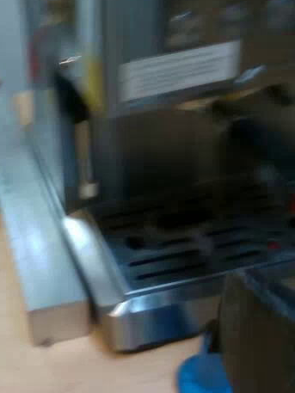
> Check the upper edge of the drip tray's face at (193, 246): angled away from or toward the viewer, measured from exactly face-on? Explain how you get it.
Normal (right, down, forward): x=0.06, y=-0.77, z=-0.63
Result: Away
